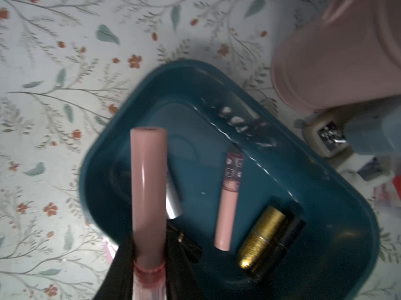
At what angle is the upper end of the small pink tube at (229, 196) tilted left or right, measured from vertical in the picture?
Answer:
9 deg right
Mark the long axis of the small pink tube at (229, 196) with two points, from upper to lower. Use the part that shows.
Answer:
(236, 147) and (220, 250)
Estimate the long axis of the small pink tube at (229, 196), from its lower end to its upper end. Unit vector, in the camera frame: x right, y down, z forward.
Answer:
[0.15, -0.99, 0.00]
